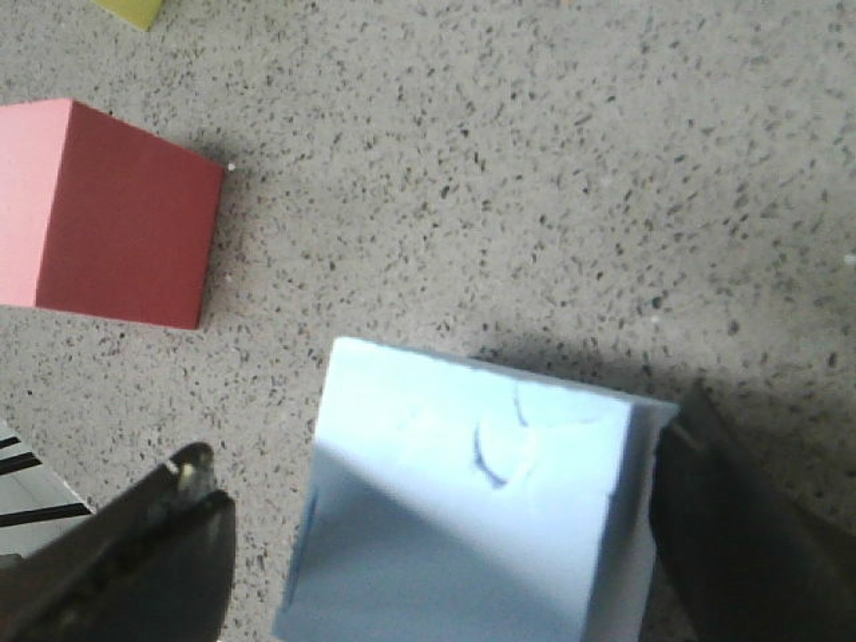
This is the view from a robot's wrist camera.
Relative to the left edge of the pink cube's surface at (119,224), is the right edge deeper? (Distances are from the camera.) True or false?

True

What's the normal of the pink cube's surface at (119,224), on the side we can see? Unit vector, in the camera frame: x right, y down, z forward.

(0.88, 0.09, -0.47)

